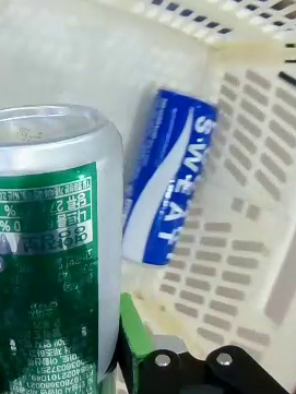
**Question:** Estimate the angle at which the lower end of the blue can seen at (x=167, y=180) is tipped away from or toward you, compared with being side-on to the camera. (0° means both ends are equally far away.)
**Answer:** Away by 4°

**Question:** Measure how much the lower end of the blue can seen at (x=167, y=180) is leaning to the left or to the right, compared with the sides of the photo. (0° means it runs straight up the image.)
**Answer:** Left by 16°

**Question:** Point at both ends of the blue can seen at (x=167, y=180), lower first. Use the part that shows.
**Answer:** (x=141, y=264) and (x=190, y=95)

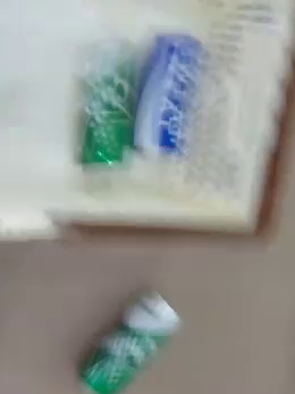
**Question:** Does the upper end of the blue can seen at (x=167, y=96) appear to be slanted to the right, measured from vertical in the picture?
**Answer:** Yes

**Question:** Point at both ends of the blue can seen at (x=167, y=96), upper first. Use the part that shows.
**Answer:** (x=178, y=33) and (x=158, y=159)

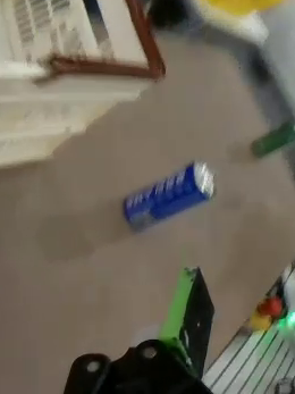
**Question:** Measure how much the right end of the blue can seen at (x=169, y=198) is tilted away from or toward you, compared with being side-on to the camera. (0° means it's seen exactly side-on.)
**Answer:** Toward by 33°

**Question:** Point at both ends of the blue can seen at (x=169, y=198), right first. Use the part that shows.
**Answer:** (x=214, y=178) and (x=124, y=217)

